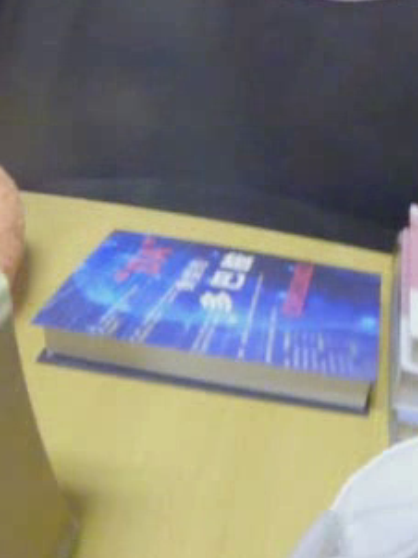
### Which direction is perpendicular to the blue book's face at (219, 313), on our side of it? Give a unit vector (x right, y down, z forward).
[0.06, -0.85, -0.52]

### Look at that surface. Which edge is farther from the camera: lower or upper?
Upper

